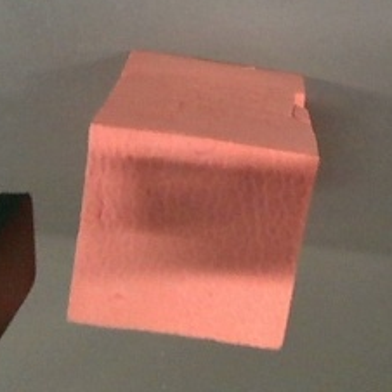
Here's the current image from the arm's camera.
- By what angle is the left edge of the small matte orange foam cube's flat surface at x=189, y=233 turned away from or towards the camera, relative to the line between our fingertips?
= towards by 1°
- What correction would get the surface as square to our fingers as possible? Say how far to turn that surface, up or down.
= turn it up by 5°
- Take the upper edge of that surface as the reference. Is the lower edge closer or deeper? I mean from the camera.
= deeper
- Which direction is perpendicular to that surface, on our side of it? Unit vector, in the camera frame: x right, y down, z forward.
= (-0.09, 0.46, -0.88)
